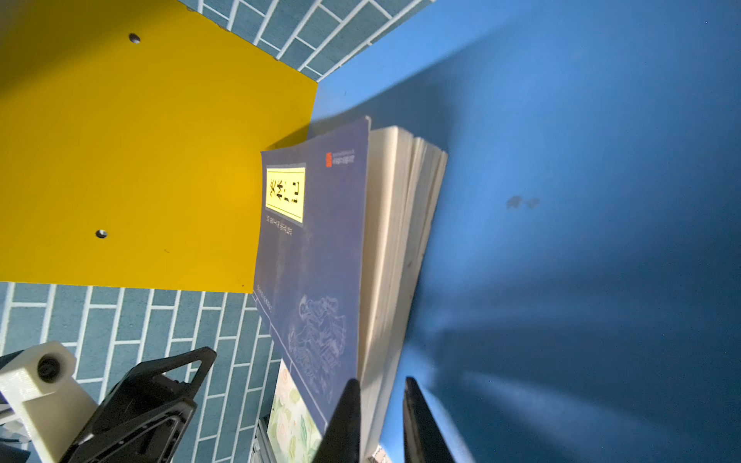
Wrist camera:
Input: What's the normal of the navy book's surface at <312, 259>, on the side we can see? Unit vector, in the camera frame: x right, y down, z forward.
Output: x=-0.83, y=-0.04, z=-0.55
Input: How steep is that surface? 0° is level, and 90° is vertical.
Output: 7°
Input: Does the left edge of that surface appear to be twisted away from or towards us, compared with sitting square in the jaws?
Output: Away
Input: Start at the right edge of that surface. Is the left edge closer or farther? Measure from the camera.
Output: Farther
